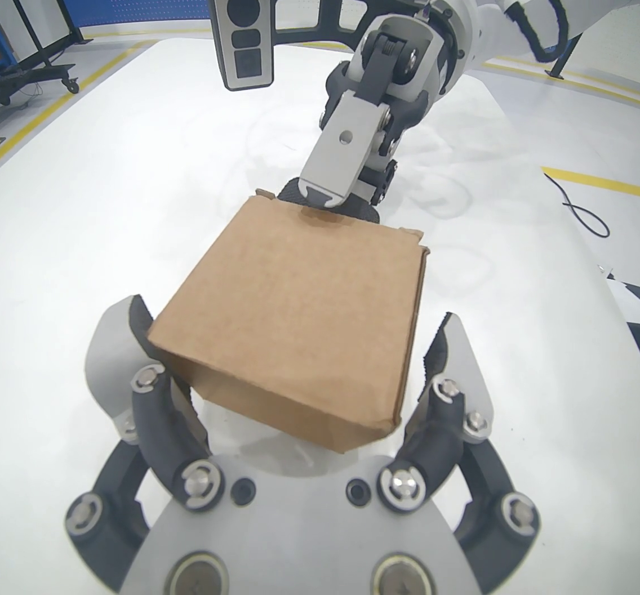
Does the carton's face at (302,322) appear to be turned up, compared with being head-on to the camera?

Yes

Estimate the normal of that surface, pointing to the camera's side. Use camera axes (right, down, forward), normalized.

[0.11, -0.56, -0.82]

